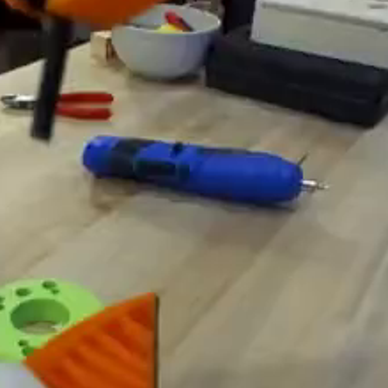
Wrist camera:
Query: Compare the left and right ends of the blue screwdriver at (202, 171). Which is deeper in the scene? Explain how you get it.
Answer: Ends: left (84, 151); right (324, 191)
Axis, right to left (right, down, forward): x=-0.97, y=-0.17, z=0.16
Result: The left end
